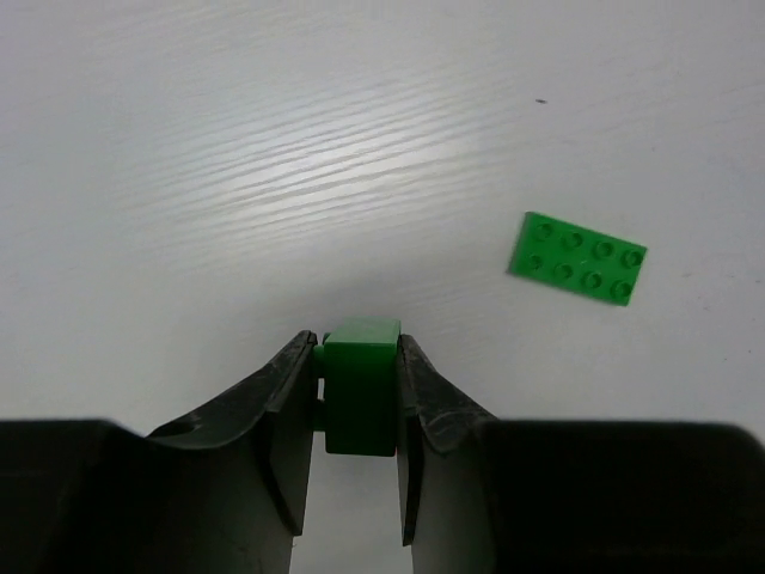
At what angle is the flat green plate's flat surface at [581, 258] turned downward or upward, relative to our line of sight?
down by 8°
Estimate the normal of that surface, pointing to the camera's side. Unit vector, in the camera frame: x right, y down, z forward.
(0.06, 0.17, -0.98)
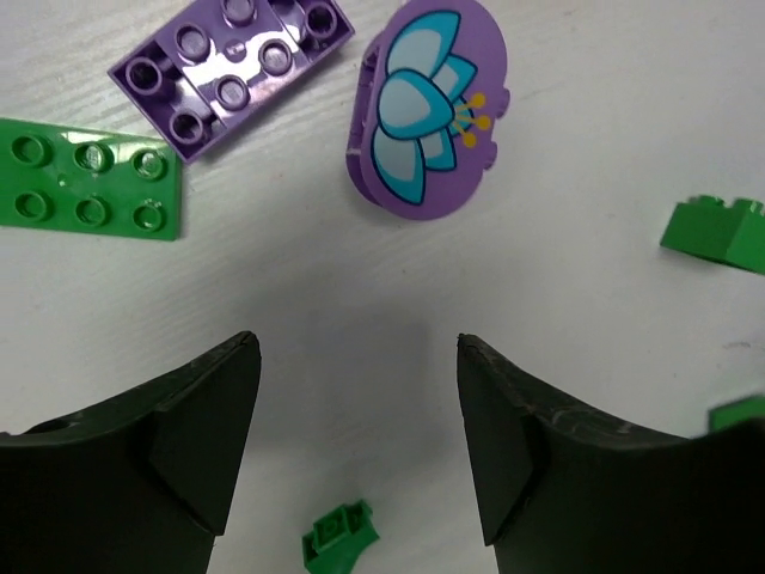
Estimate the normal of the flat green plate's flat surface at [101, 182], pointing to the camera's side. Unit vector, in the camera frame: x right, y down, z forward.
(0.22, 0.29, -0.93)
